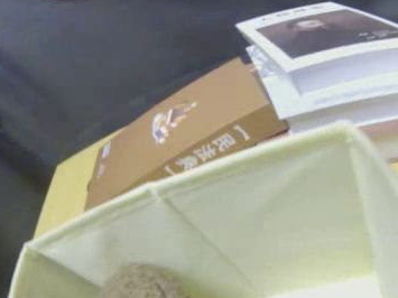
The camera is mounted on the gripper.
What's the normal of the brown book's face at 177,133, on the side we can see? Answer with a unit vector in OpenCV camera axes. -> x=-0.63, y=-0.61, z=-0.48
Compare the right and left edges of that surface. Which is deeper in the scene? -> Left
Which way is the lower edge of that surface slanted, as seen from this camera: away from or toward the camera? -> Toward
